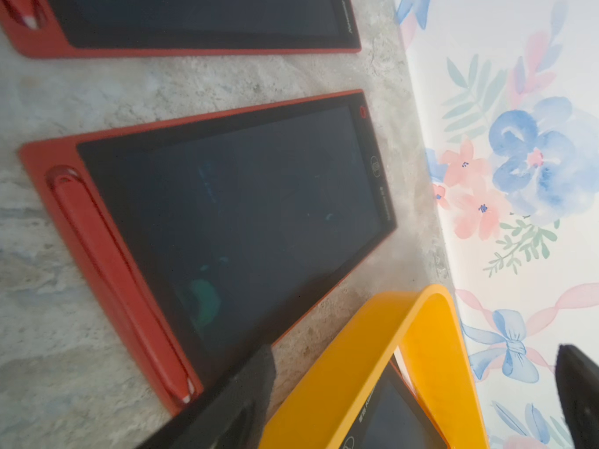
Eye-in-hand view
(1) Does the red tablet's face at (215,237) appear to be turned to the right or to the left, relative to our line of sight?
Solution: To the right.
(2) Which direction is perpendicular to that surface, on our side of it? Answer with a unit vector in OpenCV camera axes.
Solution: x=0.62, y=0.01, z=-0.79
